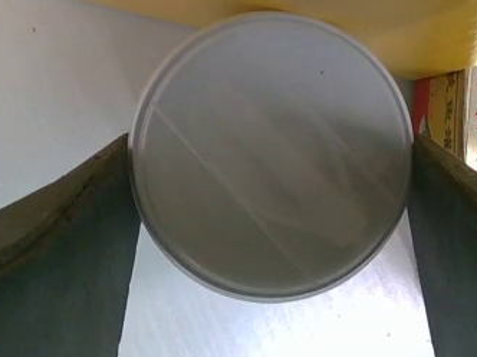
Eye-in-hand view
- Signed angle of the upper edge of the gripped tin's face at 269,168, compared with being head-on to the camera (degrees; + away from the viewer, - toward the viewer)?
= -5
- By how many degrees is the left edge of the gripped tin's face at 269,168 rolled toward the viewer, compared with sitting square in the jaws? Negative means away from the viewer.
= 5
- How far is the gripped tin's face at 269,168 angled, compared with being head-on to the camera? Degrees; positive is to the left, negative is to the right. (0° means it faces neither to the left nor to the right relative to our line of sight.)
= -3
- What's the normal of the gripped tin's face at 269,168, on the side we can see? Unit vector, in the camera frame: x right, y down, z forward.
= x=0.00, y=0.11, z=-0.99
